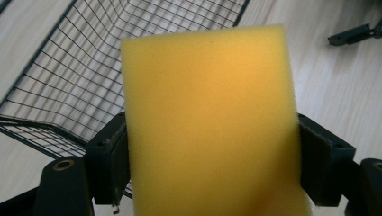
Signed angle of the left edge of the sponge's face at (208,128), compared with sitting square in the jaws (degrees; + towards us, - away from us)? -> 2
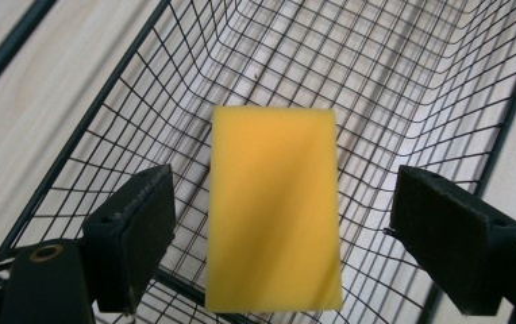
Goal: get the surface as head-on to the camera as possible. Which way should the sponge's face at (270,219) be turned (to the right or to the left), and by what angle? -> turn it 5° left
